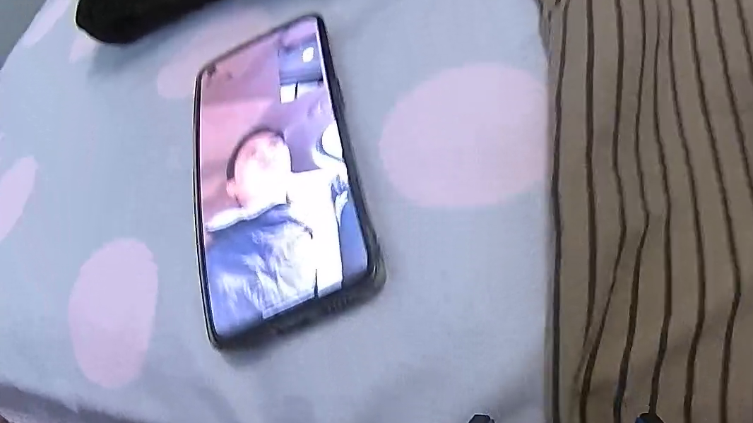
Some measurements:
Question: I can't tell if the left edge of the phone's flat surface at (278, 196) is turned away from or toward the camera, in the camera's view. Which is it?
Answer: Away from the camera

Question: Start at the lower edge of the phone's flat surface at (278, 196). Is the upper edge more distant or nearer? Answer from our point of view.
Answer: More distant

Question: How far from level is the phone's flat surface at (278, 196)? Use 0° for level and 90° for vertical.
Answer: 0°

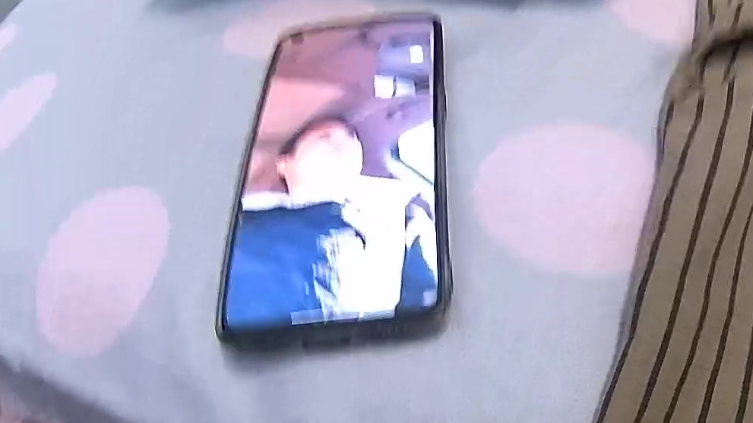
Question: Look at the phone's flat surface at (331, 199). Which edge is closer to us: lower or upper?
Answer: The lower edge

